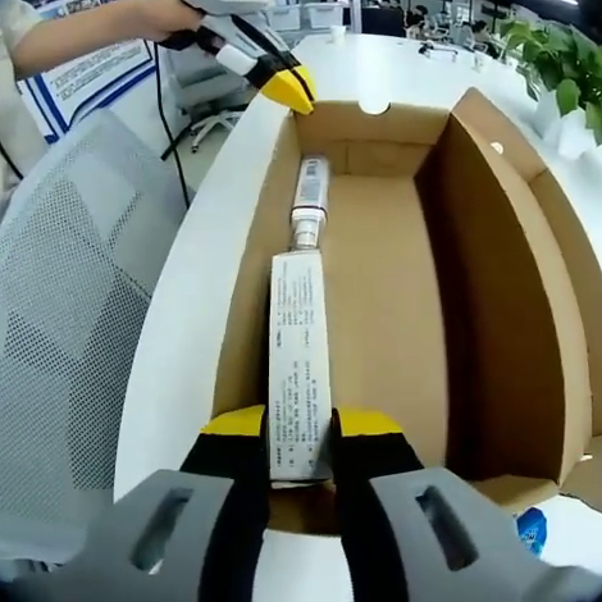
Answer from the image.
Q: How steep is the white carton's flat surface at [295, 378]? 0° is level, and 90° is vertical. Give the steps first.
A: Normal (right, down, forward): (-0.03, -0.50, -0.87)
Up: (-0.11, -0.44, -0.89)
Result: 6°
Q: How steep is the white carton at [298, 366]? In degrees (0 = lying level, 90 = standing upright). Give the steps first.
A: Ends: upper [300, 250]; lower [296, 482]
Axis, lower to upper (right, down, forward): (0.01, -0.87, 0.50)
Up: (-0.11, -0.44, -0.89)
Result: 4°
